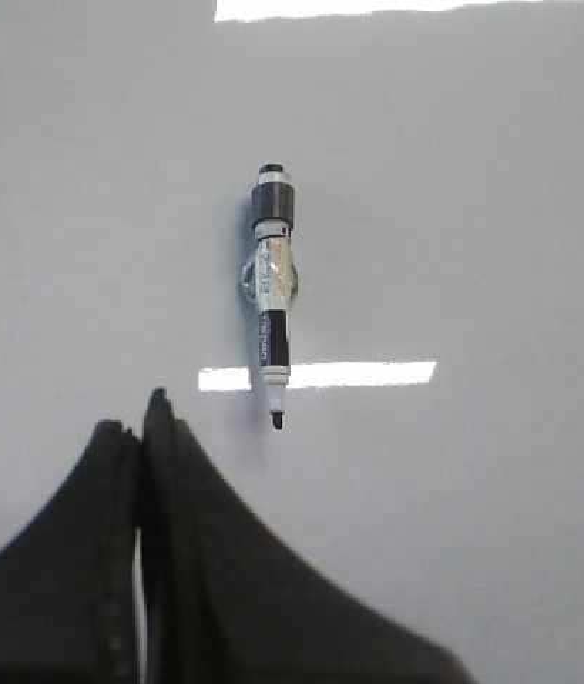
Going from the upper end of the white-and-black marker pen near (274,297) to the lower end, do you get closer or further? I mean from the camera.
Closer
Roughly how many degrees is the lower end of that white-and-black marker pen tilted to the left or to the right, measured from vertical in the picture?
Right by 2 degrees
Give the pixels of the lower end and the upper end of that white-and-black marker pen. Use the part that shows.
(277,429) and (270,164)
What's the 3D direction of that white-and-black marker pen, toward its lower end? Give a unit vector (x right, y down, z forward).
[0.03, 0.99, -0.16]
